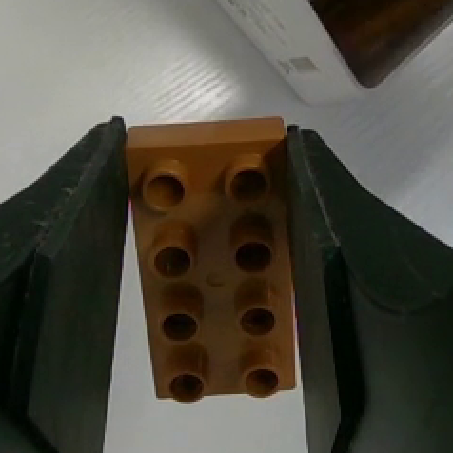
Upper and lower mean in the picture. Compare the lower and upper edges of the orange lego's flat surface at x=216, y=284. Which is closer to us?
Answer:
upper
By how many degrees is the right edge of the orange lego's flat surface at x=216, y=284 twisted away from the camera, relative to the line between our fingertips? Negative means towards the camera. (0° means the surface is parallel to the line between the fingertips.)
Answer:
1
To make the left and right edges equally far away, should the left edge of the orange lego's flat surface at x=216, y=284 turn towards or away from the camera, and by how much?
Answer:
turn it 1 degree towards the camera
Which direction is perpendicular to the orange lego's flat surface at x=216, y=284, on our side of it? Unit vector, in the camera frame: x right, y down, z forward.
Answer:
[0.00, 0.51, -0.86]
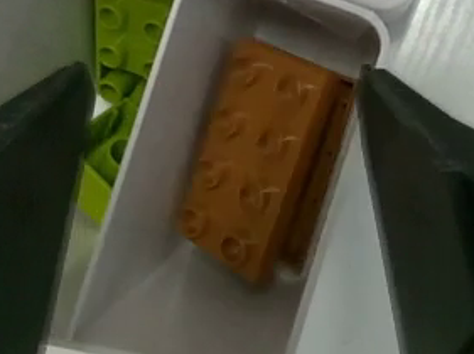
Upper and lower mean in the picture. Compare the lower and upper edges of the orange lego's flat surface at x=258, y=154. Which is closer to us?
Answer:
upper
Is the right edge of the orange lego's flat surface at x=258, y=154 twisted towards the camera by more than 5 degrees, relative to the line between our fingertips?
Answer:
yep
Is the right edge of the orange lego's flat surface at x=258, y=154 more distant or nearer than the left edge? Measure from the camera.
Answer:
nearer
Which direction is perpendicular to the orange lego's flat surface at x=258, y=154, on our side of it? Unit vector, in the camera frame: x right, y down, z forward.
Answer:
[-0.31, 0.24, -0.92]
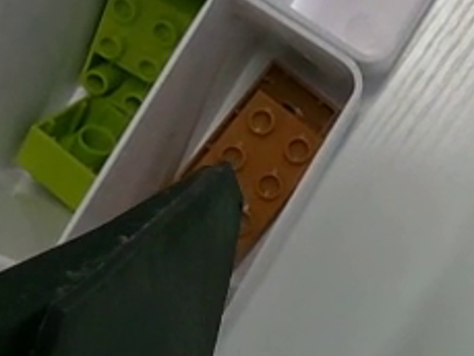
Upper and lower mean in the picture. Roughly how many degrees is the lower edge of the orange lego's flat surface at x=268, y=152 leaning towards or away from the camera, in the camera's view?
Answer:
6 degrees away
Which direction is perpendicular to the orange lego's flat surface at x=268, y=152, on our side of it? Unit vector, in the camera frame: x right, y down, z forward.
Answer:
[-0.12, 0.13, -0.98]
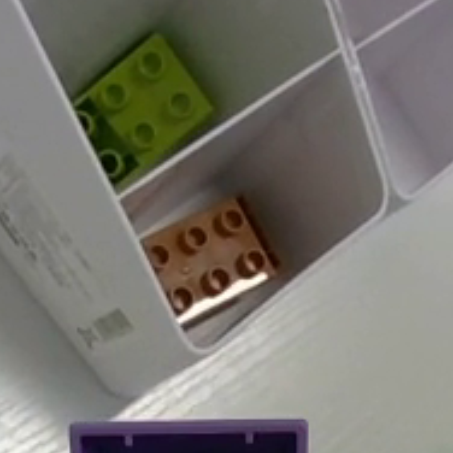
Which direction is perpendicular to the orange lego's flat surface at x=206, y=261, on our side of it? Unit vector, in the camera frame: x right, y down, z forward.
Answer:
[0.46, -0.31, -0.84]
